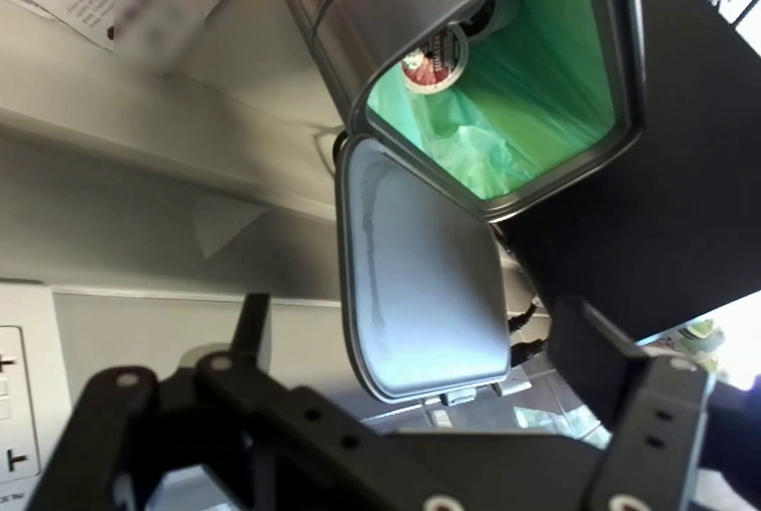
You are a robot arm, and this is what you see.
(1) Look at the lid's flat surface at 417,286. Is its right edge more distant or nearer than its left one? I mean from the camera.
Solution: more distant
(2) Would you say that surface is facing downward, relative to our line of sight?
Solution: no
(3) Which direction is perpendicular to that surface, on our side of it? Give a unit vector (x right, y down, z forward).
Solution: x=0.89, y=-0.16, z=-0.43
